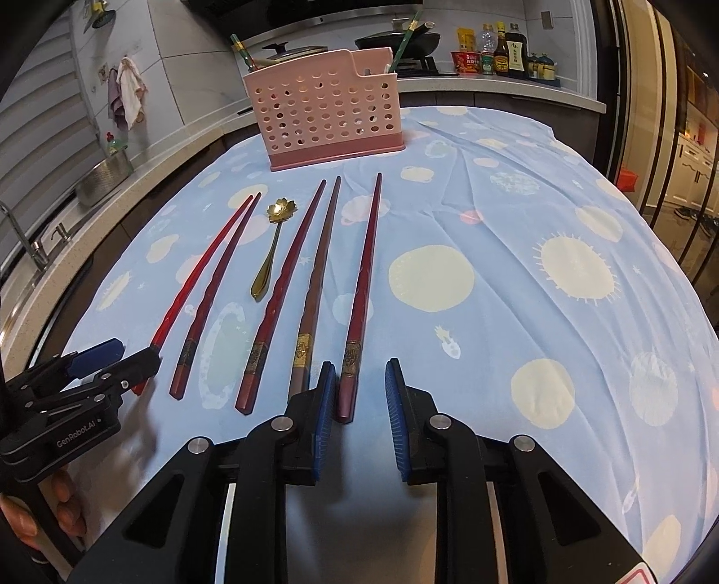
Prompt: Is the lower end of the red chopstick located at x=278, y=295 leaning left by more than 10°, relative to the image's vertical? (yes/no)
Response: yes

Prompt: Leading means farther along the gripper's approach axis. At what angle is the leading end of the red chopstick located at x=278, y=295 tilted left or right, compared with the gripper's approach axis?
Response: right by 5°

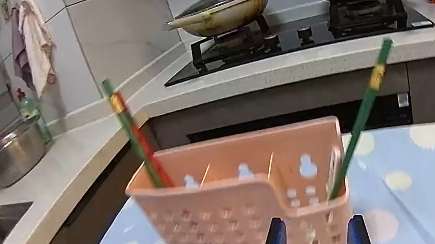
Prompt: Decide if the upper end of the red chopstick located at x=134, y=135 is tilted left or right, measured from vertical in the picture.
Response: left

